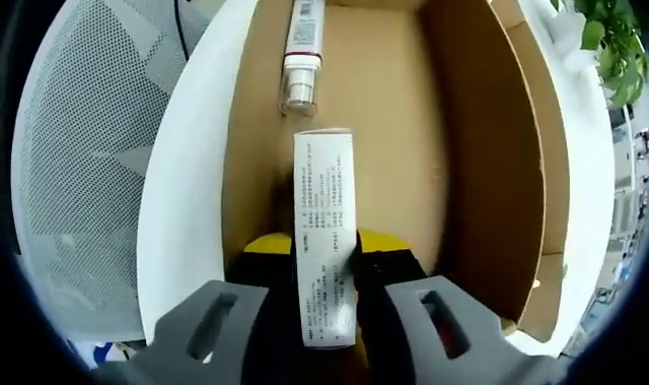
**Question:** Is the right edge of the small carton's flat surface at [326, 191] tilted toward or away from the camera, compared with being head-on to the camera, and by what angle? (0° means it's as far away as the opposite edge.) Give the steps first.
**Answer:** Normal (right, down, forward): (0.04, -0.02, -1.00)
Result: 3 degrees away

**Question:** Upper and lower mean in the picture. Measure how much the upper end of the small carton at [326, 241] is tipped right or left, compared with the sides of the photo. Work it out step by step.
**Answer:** Ends: upper [324, 129]; lower [328, 348]
Result: 1 degree left

